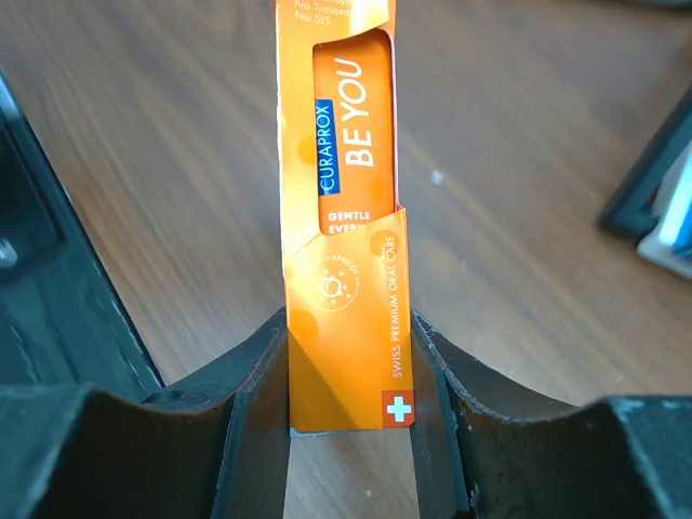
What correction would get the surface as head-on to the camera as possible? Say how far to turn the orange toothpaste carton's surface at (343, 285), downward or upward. Turn it 3 degrees down.
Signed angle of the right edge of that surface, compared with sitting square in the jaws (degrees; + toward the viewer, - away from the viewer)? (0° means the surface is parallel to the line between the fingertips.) -2
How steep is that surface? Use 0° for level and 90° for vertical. 13 degrees.
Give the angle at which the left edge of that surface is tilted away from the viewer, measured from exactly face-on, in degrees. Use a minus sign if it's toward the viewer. 0
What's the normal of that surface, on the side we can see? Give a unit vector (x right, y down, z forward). [0.01, -0.12, -0.99]
